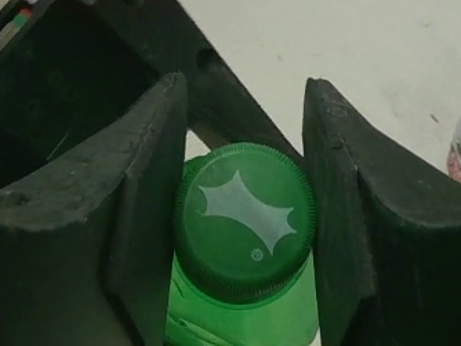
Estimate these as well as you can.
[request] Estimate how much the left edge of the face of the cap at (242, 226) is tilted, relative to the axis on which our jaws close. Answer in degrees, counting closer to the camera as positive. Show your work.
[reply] Normal (right, down, forward): [-0.06, -0.11, -0.99]
Line between the fingertips: [1.00, 0.01, -0.04]
Result: -1
